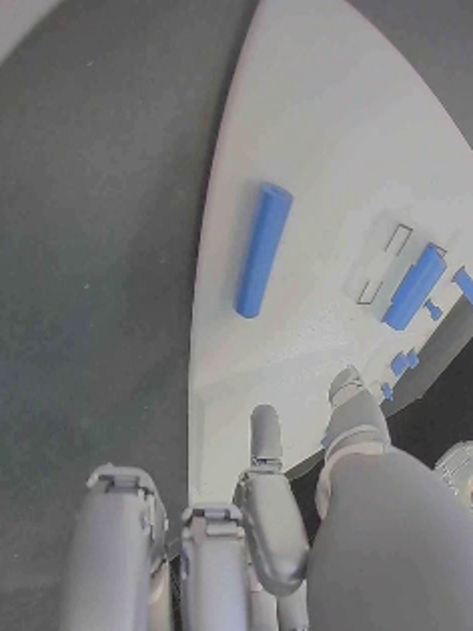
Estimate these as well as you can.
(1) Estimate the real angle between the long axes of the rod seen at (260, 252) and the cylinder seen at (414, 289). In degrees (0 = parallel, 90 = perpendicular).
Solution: 2 degrees
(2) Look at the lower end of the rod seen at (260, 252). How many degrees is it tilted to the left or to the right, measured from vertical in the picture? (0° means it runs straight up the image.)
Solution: Left by 15 degrees
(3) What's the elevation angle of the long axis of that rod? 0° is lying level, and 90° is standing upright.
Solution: 1 degree
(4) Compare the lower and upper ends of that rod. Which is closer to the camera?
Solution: Upper
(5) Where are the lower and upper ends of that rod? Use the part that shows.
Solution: (244, 317) and (280, 186)
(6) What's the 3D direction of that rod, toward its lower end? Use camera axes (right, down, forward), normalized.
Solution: (-0.20, 0.80, 0.56)
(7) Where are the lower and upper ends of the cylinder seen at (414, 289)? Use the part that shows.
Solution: (389, 327) and (441, 250)
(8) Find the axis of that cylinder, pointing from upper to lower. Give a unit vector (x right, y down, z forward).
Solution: (-0.23, 0.79, 0.57)
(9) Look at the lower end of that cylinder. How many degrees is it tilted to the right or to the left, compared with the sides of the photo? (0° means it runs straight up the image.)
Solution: Left by 34 degrees
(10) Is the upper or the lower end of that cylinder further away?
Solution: Lower
